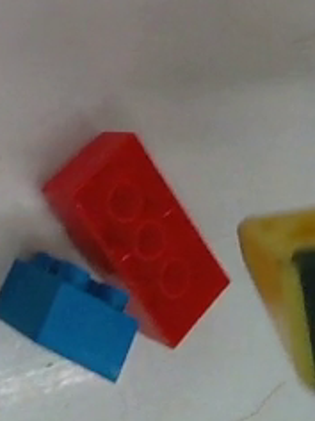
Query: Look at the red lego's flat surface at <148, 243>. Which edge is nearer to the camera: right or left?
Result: the left edge
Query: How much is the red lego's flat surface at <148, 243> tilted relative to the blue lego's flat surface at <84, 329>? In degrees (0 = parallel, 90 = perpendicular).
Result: 4°
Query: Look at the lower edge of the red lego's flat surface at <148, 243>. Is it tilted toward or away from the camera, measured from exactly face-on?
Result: away from the camera
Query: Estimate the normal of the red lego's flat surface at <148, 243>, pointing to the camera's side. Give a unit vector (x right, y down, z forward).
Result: [0.59, 0.11, -0.80]
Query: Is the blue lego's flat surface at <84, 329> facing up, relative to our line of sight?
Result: no
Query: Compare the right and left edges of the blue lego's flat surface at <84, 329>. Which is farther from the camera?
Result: the right edge
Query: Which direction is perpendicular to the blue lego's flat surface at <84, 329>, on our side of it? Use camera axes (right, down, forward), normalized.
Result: [0.57, 0.17, -0.80]
